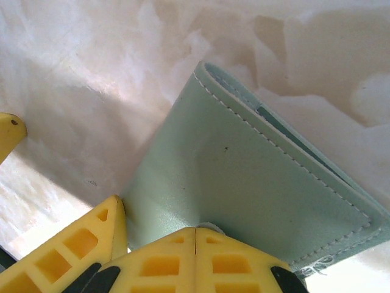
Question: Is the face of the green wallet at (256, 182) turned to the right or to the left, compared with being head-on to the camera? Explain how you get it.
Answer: Normal (right, down, forward): [-0.42, 0.35, -0.84]
Result: left

